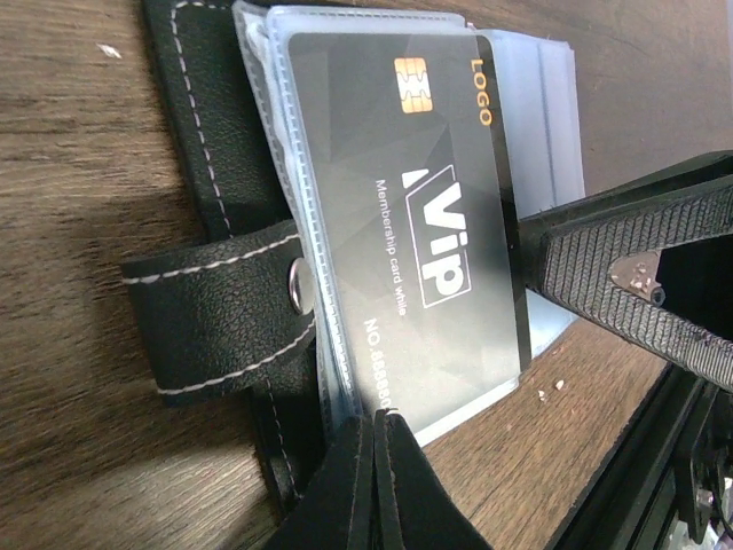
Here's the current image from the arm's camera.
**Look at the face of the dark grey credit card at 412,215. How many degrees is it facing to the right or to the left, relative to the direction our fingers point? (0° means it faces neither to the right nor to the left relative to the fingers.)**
38° right.

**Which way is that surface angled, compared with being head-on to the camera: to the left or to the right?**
Right.

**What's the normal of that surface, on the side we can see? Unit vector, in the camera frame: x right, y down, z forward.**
(0.59, 0.07, -0.81)

